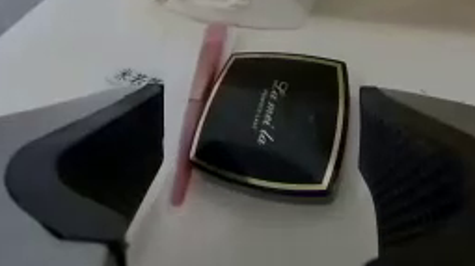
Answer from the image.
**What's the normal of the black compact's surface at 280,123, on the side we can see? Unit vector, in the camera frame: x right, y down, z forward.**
(-0.28, -0.34, -0.90)

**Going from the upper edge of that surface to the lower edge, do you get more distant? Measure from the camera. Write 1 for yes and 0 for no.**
0

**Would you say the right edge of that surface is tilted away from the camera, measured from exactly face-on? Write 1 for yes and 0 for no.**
0

